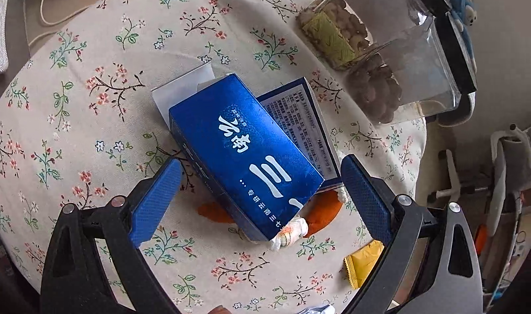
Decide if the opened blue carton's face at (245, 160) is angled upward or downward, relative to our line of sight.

Up

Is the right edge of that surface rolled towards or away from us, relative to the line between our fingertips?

Away

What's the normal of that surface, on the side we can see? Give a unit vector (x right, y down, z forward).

(0.23, -0.18, -0.96)

